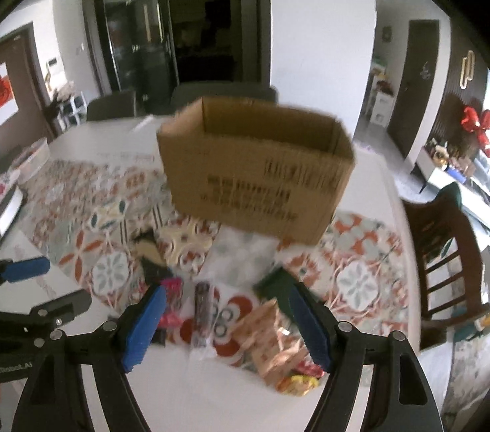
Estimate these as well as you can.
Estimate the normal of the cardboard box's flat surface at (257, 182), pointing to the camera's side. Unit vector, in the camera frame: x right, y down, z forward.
x=-0.27, y=0.73, z=-0.63
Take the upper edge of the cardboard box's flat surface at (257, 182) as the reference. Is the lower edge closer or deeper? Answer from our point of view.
Deeper
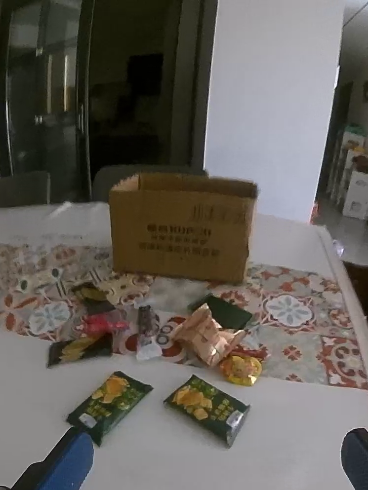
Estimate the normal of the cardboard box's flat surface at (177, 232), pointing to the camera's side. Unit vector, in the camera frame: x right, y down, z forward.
x=-0.21, y=0.41, z=-0.89
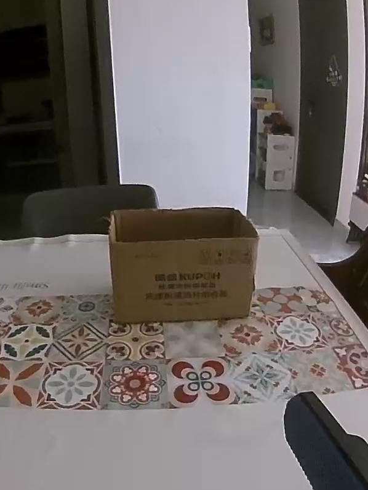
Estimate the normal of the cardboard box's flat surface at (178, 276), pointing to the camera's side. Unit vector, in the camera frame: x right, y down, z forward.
x=0.12, y=0.42, z=-0.90
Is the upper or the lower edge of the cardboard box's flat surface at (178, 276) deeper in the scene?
The lower edge
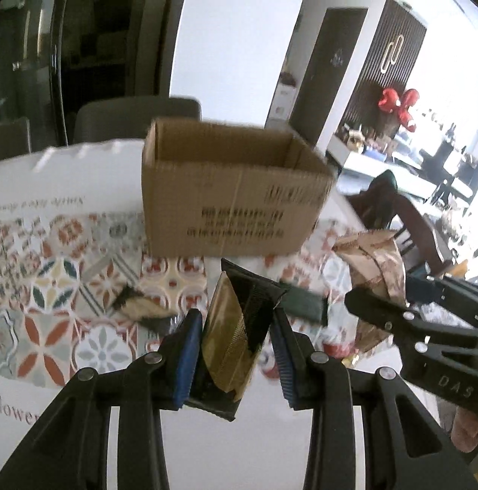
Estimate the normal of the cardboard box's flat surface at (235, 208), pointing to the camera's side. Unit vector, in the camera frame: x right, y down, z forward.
x=0.19, y=0.76, z=-0.62
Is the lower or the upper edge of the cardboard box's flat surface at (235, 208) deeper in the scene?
The lower edge
